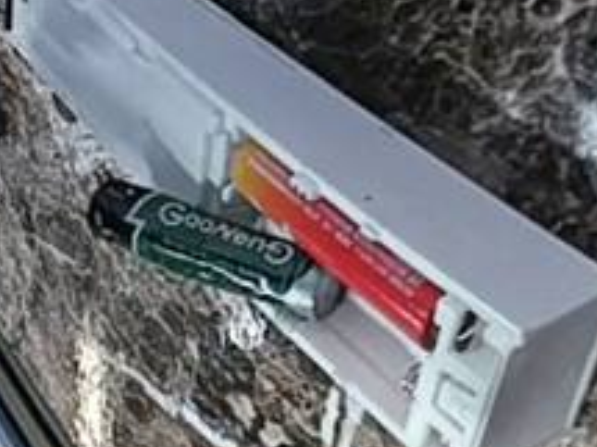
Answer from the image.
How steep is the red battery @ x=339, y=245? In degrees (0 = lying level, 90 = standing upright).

1°

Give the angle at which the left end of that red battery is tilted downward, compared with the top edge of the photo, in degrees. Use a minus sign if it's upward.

-39

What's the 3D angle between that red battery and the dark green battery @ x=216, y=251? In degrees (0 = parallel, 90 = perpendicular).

21°

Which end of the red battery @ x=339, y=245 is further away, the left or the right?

Left

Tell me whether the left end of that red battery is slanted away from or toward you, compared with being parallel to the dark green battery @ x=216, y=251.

Away

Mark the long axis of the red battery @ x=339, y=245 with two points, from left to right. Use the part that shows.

x=234, y=159 and x=446, y=328

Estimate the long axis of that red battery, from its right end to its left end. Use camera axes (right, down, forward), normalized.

x=-0.60, y=-0.50, z=0.62

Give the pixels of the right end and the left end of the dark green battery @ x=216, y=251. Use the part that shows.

x=341, y=301 and x=92, y=198

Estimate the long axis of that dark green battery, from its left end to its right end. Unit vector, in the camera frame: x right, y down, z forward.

x=0.85, y=0.31, z=-0.42

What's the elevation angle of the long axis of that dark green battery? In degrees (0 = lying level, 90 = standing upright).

22°

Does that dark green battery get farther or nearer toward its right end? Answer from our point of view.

Nearer

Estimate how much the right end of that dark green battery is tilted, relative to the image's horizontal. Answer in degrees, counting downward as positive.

22

